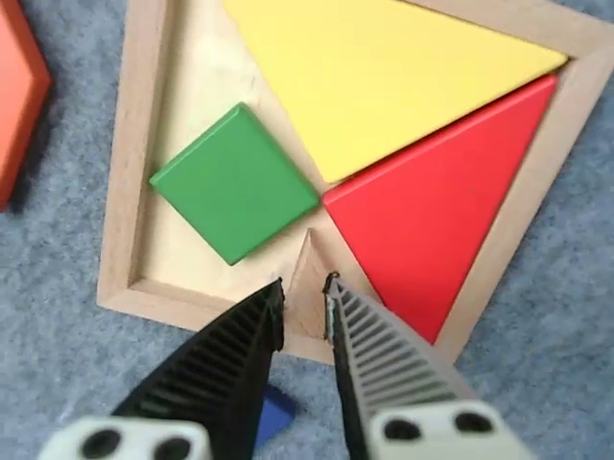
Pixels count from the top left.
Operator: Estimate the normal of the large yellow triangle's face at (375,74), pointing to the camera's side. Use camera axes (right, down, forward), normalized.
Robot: (-0.02, 0.37, -0.93)
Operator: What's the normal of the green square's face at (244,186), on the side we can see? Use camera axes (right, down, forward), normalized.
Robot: (-0.03, 0.40, -0.92)
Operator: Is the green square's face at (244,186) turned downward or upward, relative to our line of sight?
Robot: Downward.
